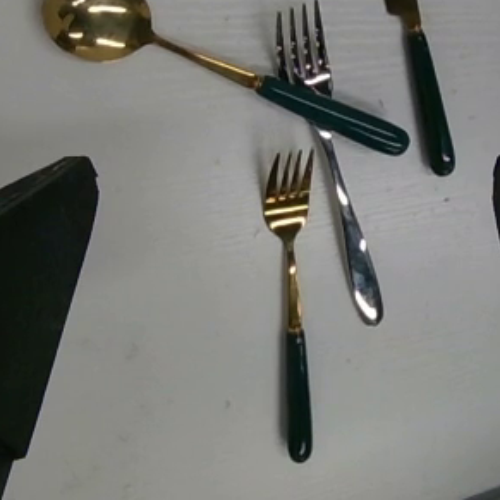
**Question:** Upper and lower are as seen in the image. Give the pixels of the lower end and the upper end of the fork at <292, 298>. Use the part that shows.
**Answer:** <301, 461> and <285, 152>

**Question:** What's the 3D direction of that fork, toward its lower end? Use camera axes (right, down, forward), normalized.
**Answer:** (0.07, 0.91, 0.42)

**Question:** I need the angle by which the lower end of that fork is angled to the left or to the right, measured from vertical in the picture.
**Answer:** 3° to the right.

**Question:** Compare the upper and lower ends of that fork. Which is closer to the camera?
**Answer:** The upper end.

